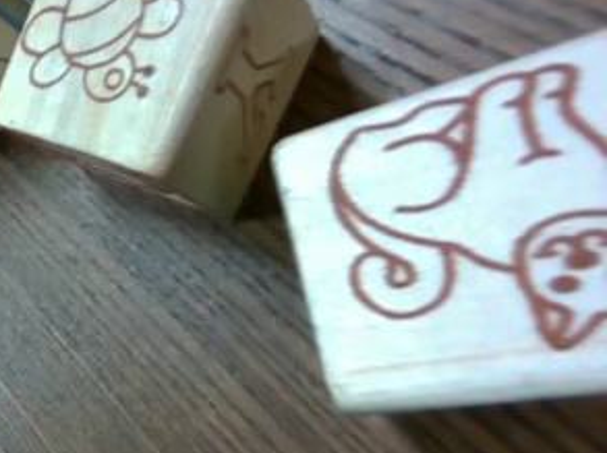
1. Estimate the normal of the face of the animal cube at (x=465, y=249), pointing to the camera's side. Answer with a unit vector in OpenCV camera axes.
x=-0.23, y=-0.17, z=-0.96
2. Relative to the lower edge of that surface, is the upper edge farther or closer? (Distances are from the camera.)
farther
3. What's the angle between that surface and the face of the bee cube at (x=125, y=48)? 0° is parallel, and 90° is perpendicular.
2°
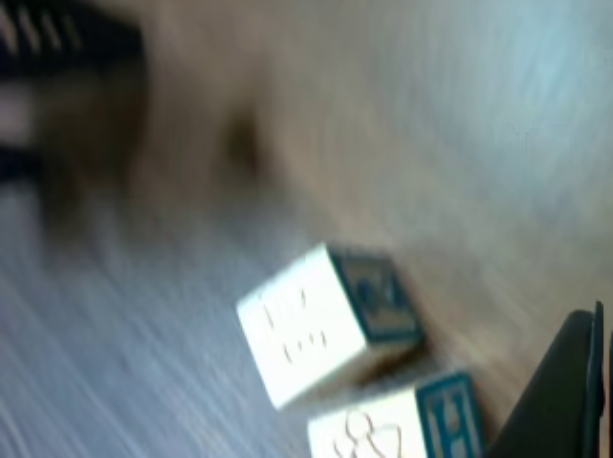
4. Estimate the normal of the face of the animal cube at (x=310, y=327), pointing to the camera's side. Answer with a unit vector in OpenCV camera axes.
x=-0.60, y=-0.09, z=-0.79
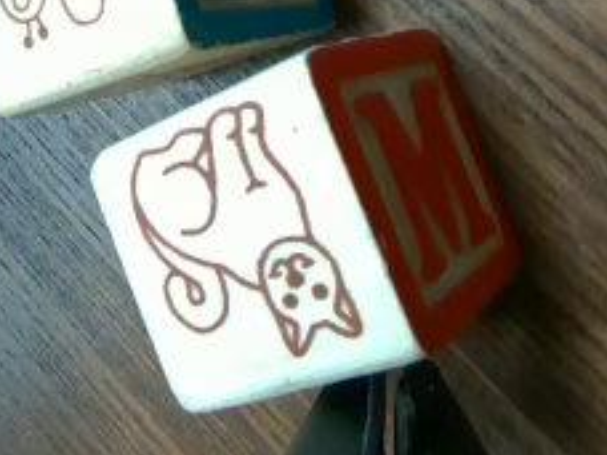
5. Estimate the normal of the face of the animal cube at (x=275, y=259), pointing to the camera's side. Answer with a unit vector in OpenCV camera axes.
x=-0.50, y=0.21, z=-0.84
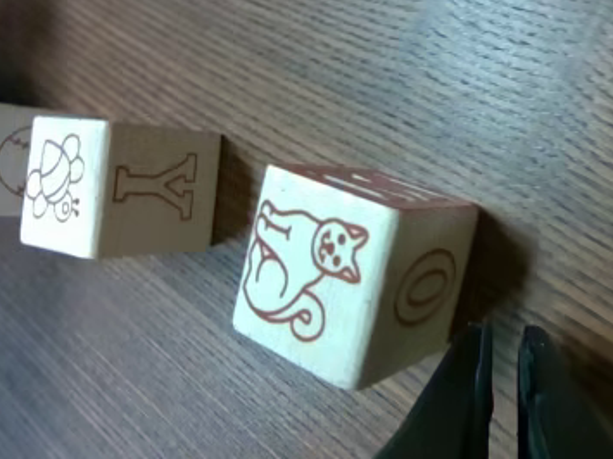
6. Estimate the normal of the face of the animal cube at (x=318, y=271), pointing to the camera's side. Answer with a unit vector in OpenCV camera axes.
x=-0.68, y=0.05, z=-0.73
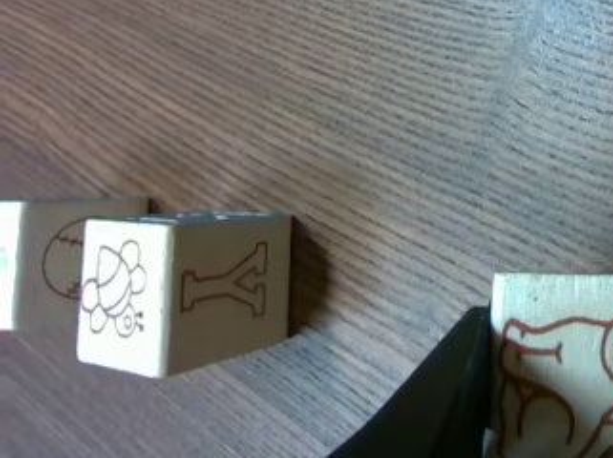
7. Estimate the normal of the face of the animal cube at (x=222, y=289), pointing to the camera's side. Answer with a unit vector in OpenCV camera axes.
x=0.66, y=0.09, z=-0.74
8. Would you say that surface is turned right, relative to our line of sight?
yes
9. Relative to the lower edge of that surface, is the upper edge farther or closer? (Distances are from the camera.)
closer
